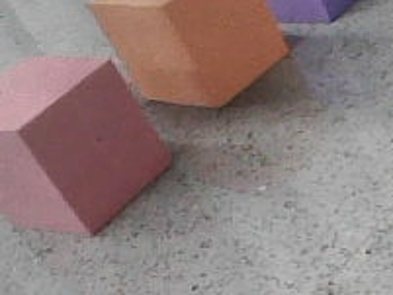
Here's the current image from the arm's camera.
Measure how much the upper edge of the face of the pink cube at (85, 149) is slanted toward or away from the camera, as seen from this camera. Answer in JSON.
{"direction": "toward", "degrees": 5}

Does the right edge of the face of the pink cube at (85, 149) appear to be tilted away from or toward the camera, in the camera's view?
away

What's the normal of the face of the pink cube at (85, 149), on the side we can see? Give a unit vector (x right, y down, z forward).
(0.63, 0.07, -0.77)

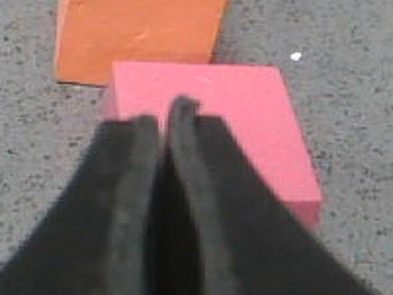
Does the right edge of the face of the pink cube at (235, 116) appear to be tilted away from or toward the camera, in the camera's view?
away

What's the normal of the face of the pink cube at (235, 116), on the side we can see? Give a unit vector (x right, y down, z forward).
(0.18, -0.67, -0.72)

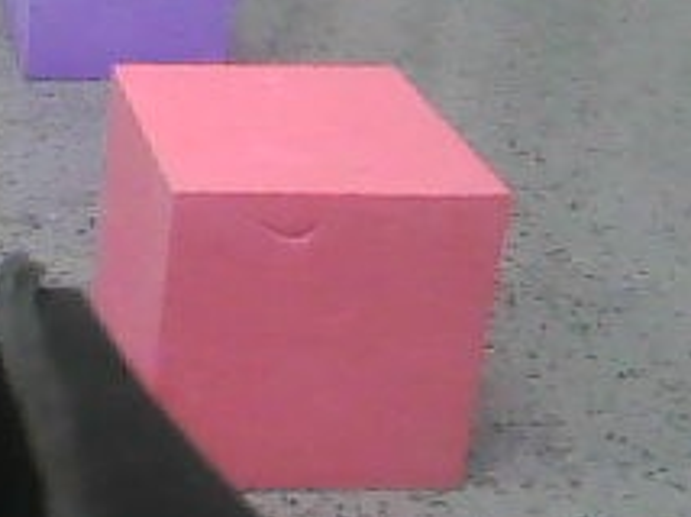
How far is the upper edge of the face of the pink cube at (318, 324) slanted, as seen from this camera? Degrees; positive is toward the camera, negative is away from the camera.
31

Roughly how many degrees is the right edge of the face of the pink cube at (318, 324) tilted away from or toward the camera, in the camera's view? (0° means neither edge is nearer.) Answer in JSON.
{"direction": "away", "degrees": 16}

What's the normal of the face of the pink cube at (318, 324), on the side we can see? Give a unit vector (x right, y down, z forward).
(0.25, 0.47, -0.84)

